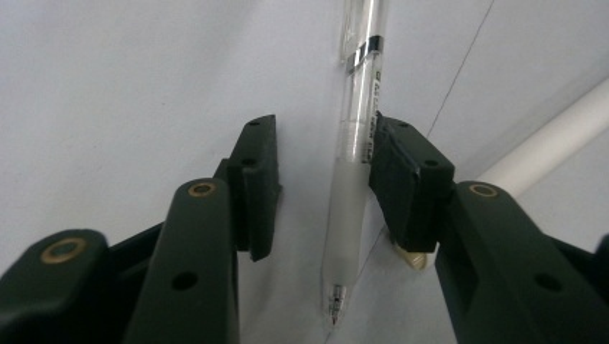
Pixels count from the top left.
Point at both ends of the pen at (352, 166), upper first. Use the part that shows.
(370, 0) and (334, 327)
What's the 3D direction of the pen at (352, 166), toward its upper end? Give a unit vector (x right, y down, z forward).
(0.13, -0.99, 0.11)
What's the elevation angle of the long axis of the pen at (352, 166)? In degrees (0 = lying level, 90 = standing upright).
2°
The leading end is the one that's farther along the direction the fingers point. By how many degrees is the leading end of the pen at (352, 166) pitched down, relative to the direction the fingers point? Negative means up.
-66
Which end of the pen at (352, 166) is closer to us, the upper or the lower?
Lower
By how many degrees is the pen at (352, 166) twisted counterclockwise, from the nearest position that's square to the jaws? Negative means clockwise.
-8
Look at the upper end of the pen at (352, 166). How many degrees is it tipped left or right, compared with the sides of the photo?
6° right
